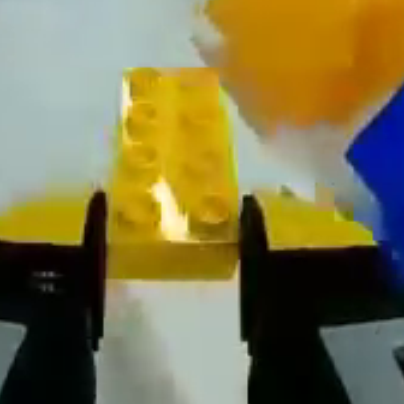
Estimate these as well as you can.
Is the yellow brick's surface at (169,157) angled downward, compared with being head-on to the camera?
No
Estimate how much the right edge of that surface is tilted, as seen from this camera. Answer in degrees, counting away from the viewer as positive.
1
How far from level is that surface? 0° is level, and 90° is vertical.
3°
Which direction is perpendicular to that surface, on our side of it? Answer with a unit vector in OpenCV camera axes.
[0.05, -0.64, -0.77]
